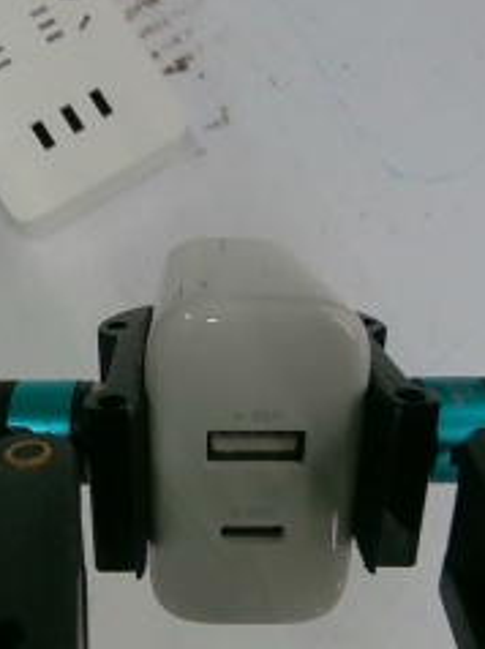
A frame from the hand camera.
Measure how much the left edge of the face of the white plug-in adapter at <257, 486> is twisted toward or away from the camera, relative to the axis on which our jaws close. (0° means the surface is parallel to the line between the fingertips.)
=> 1° away
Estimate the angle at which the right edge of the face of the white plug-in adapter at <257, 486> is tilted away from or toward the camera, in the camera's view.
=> 8° away
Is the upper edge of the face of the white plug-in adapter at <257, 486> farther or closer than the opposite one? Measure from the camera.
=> Closer
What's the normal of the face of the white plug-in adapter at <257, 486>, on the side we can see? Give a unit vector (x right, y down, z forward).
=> [0.10, 0.28, -0.95]
